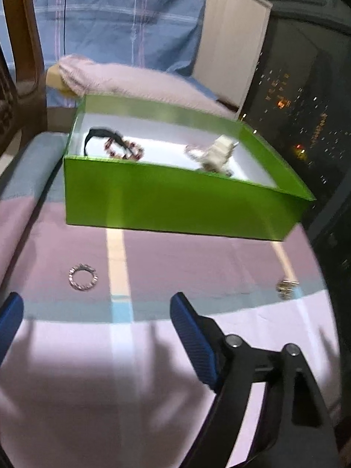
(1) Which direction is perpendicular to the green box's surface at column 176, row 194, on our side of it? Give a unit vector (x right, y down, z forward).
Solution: (0.19, 0.76, -0.62)
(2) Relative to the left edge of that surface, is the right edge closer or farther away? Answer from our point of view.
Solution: farther away
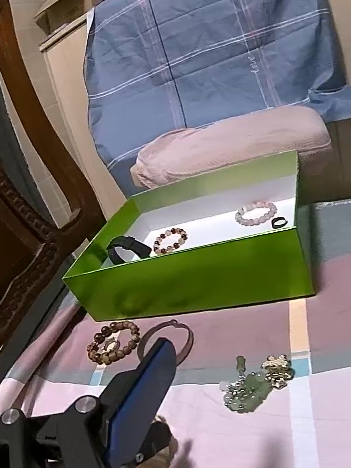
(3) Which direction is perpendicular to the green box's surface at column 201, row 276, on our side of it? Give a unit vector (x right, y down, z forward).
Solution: (-0.31, 0.55, -0.77)
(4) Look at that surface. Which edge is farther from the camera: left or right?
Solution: left
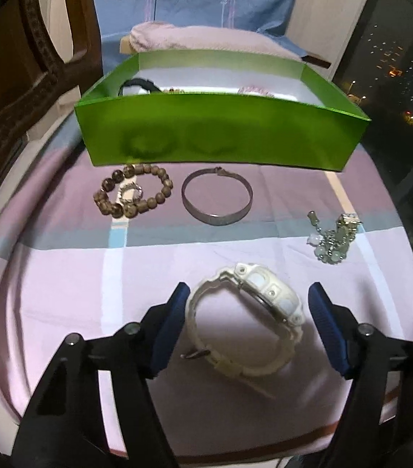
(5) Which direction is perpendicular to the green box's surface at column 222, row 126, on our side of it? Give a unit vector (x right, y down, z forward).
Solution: (0.03, 0.86, -0.51)
